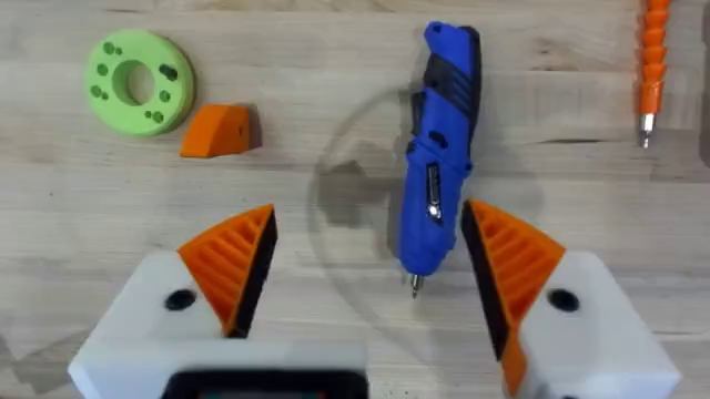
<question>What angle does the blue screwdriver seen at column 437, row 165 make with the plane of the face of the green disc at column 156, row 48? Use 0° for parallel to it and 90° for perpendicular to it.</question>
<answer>3°</answer>
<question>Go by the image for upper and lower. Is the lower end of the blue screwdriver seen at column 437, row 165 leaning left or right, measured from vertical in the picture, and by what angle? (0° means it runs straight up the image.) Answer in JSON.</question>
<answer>{"direction": "left", "degrees": 9}</answer>
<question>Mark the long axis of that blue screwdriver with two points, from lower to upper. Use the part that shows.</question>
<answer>column 415, row 297 and column 460, row 23</answer>
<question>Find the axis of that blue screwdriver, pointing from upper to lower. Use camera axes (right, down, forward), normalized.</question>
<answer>x=-0.14, y=0.98, z=0.12</answer>
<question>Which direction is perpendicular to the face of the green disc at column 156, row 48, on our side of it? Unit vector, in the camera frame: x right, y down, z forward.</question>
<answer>x=-0.06, y=0.17, z=-0.98</answer>
